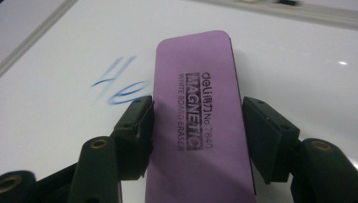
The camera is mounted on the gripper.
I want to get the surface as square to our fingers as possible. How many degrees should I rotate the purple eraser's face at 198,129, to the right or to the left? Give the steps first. Normal (right, down, forward): x=-0.19, y=-0.38, z=-0.91
Fingers: x=-0.01, y=-0.29, z=0.96
Result: turn it to the right by 15°
